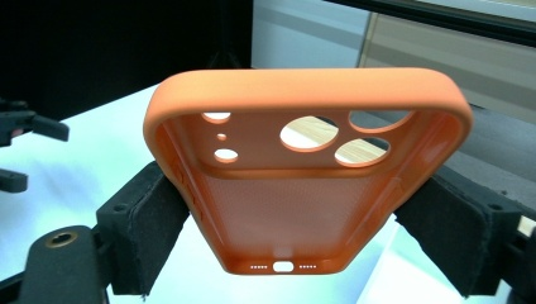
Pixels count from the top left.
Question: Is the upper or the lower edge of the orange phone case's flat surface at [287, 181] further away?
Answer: The lower edge.

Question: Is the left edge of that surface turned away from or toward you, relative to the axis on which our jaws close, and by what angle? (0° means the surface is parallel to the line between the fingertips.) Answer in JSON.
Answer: {"direction": "away", "degrees": 1}

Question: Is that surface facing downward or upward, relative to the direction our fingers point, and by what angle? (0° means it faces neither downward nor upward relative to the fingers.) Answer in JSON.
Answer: {"direction": "down", "degrees": 33}

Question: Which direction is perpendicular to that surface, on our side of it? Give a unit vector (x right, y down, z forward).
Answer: [-0.01, 0.78, -0.63]

